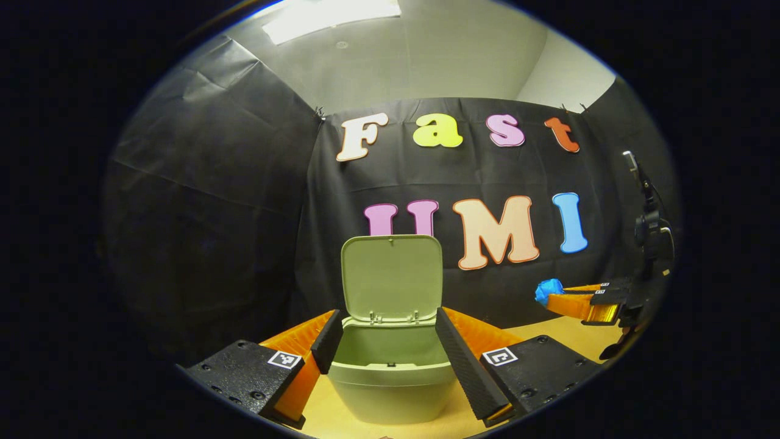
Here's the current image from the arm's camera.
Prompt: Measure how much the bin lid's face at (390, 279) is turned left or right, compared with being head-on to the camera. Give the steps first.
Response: Normal (right, down, forward): (-0.02, -0.04, -1.00)
Result: 1 degree left

